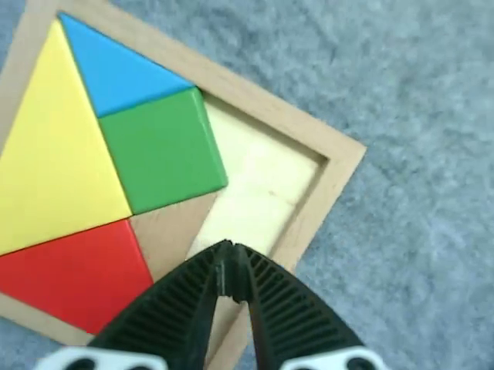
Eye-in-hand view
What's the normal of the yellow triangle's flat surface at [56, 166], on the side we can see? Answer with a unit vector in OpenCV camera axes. (-0.06, 0.20, -0.98)
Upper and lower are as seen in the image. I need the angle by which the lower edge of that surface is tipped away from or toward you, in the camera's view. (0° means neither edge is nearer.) 11° away from me
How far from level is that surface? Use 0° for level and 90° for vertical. 4°
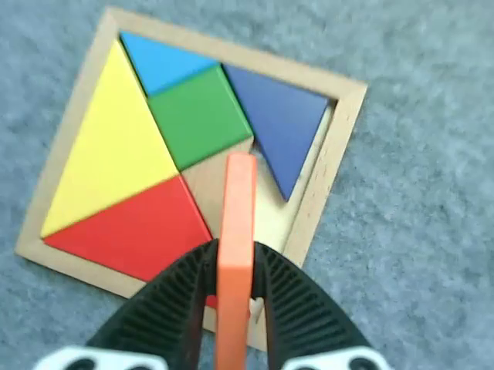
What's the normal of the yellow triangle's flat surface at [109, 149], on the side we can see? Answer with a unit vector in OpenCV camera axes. (-0.15, -0.05, -0.99)
